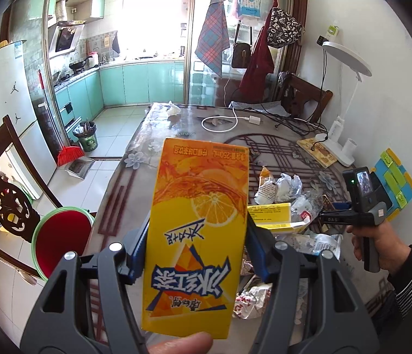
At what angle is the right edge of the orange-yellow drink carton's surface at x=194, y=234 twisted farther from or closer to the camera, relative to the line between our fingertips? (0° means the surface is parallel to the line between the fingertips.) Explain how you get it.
Normal (right, down, forward): x=0.08, y=-0.29, z=-0.95
Line between the fingertips: x=1.00, y=0.01, z=0.05
Result: Farther by 1°
